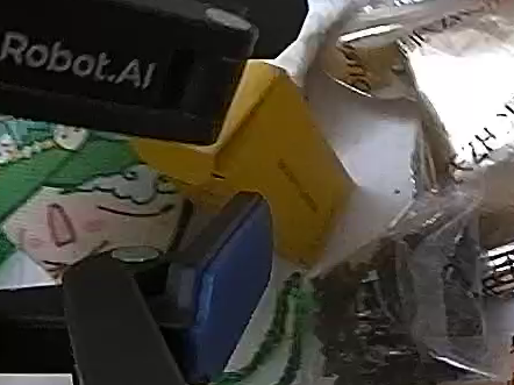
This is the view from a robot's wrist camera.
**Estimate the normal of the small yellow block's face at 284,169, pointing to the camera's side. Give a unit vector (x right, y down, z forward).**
[0.81, 0.37, -0.47]

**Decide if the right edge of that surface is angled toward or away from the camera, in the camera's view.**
Away

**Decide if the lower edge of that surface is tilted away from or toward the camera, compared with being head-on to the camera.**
Away

